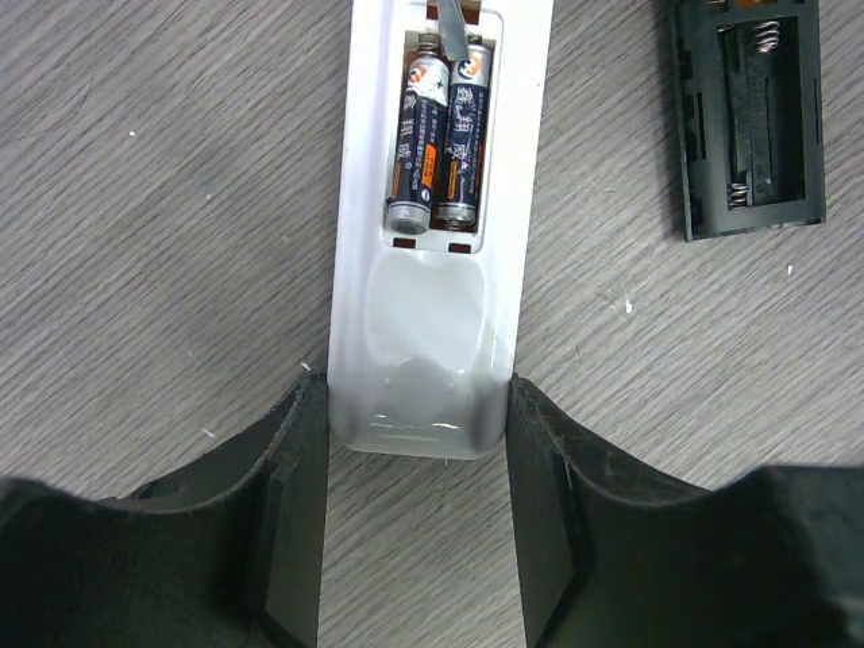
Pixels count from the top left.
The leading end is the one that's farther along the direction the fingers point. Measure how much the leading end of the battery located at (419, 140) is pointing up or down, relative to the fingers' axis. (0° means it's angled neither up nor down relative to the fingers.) up by 39°
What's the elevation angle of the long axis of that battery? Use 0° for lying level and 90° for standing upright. 7°
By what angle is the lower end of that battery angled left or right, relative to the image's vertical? left by 8°
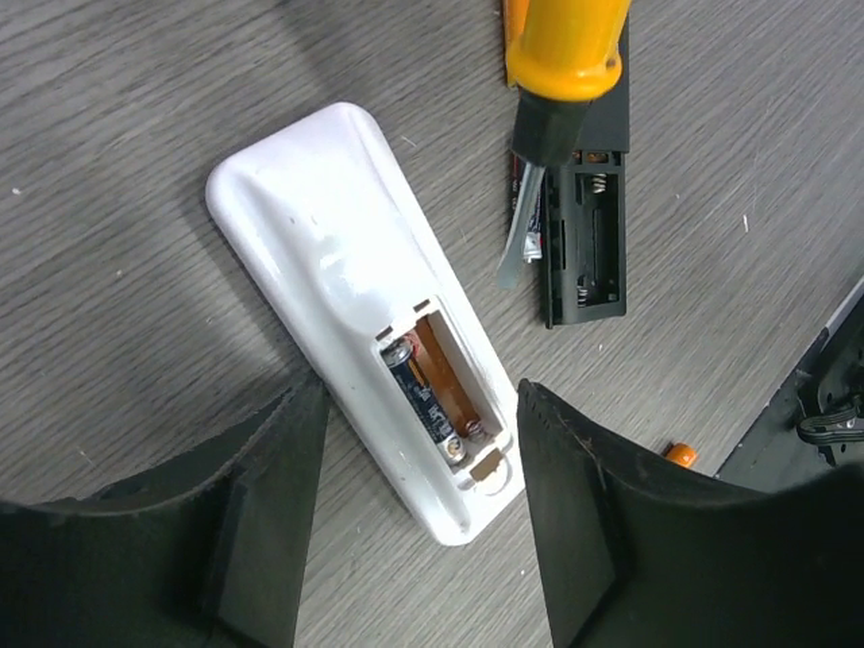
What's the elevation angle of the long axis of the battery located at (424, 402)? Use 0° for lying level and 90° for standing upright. 1°
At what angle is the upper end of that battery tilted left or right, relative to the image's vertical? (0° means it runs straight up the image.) left by 30°
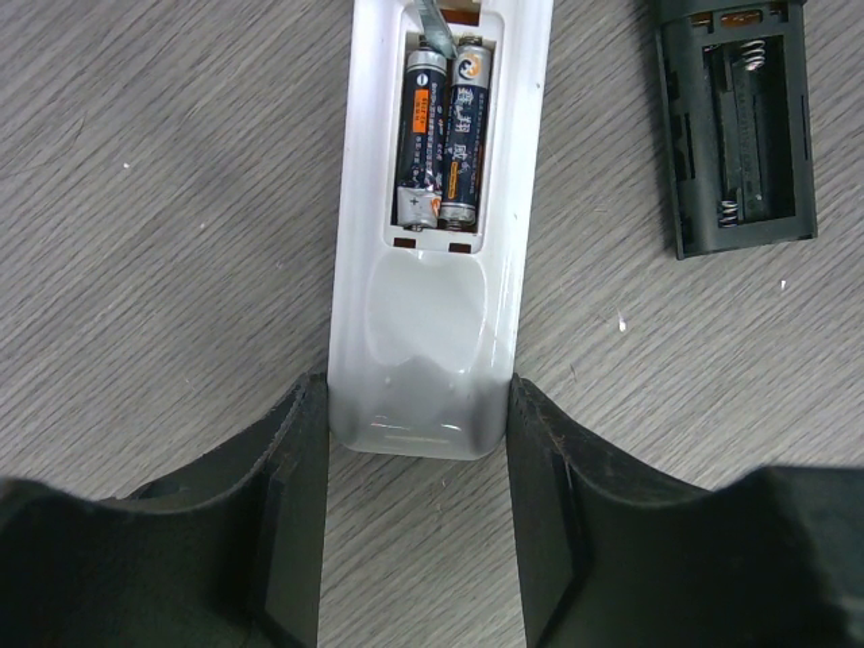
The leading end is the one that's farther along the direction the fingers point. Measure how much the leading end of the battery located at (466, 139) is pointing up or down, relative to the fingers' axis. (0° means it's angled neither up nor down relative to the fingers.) up by 46°
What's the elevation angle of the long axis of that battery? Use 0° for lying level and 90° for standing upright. 1°
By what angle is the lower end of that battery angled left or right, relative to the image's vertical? left by 5°
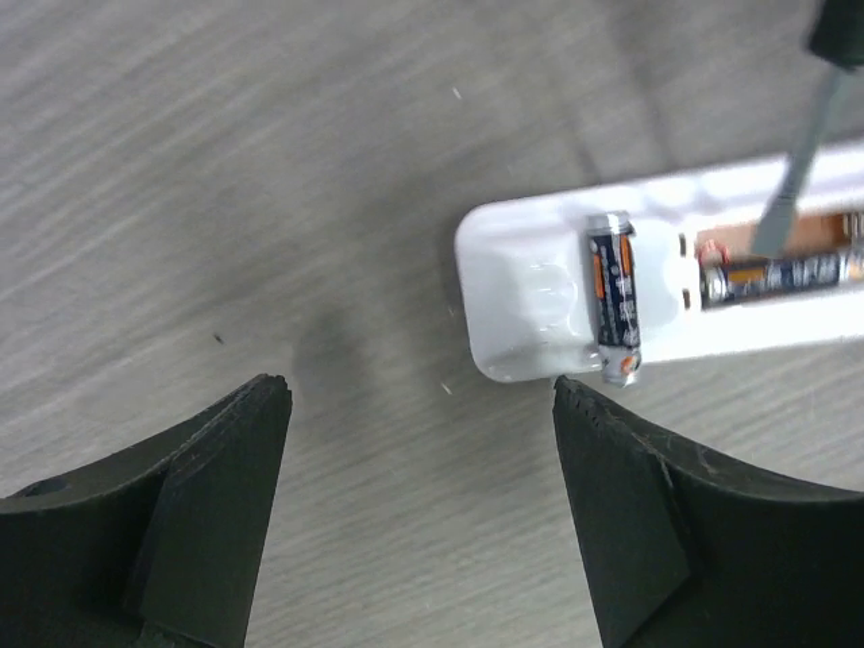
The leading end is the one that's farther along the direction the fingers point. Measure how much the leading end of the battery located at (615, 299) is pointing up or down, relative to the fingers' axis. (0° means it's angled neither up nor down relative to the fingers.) up by 50°
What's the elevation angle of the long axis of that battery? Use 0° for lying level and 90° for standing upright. 0°
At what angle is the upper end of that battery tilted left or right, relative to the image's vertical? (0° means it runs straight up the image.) left by 5°
